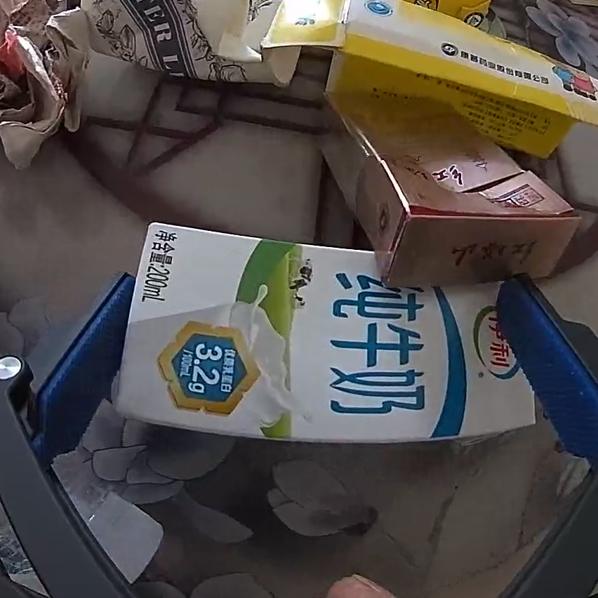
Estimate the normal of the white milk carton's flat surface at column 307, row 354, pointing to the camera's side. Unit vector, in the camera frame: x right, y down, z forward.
x=0.14, y=-0.29, z=-0.95
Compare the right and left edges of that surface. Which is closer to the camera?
Left.
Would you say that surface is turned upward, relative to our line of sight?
Yes.
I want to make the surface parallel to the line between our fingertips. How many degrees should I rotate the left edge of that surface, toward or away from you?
Turn it 10 degrees away from me.
